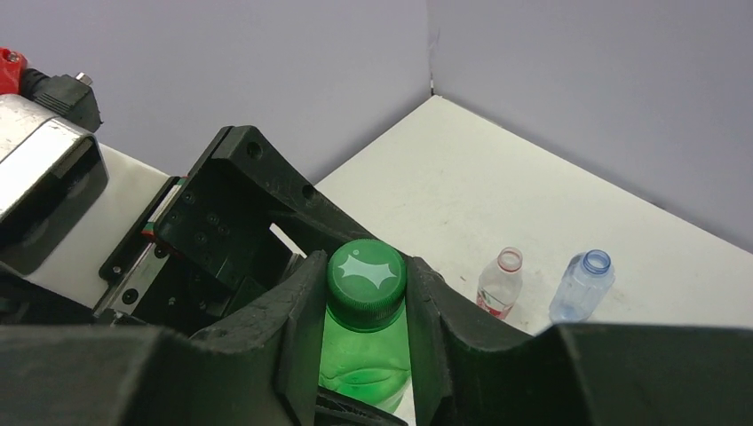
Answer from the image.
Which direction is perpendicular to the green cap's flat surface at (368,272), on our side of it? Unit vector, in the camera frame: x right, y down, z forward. (0.03, -0.61, -0.79)
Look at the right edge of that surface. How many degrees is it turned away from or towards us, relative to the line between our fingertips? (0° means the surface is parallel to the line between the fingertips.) away by 1°
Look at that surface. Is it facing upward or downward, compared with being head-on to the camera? up
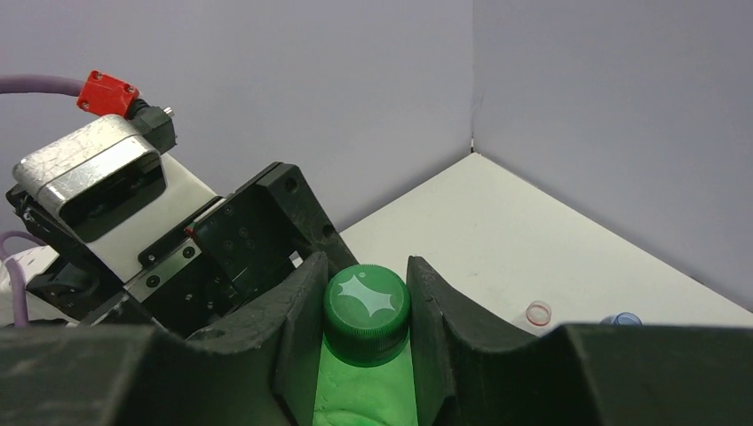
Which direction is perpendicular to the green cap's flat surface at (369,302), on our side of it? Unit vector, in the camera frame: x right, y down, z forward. (0.04, -0.72, -0.69)
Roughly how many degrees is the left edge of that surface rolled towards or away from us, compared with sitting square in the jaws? towards by 2°
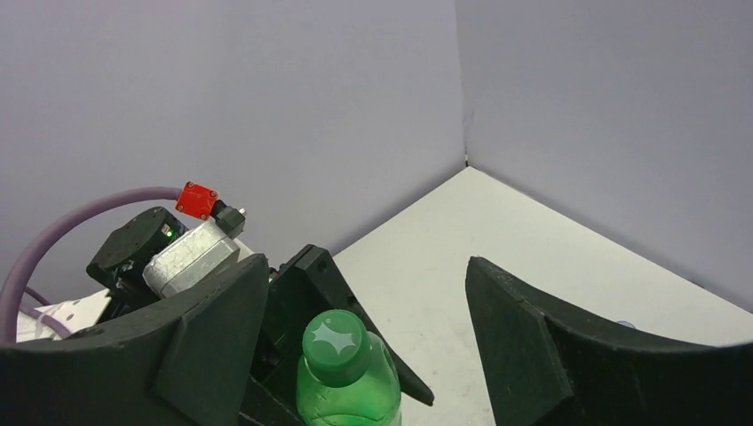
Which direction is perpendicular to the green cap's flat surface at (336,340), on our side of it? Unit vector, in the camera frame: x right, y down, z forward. (-0.03, -0.44, -0.90)
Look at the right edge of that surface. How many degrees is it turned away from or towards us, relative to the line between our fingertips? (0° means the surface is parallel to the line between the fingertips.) towards by 3°
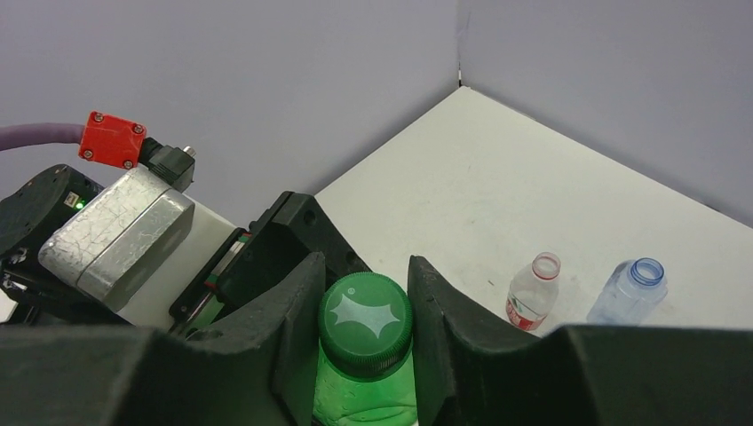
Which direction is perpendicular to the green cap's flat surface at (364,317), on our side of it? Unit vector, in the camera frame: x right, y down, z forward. (-0.08, -0.58, -0.81)
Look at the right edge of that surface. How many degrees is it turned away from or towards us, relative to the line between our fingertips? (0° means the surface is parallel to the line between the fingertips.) towards by 5°
